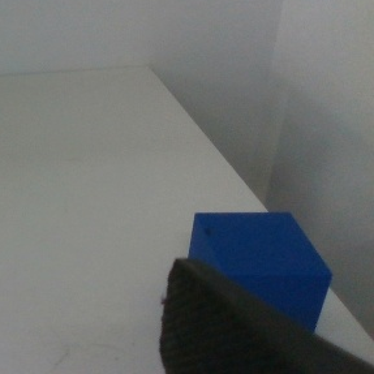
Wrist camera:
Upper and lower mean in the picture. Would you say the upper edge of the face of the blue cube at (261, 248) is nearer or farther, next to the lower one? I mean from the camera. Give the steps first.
Normal (right, down, forward): (0.16, -0.85, -0.51)
Result: farther

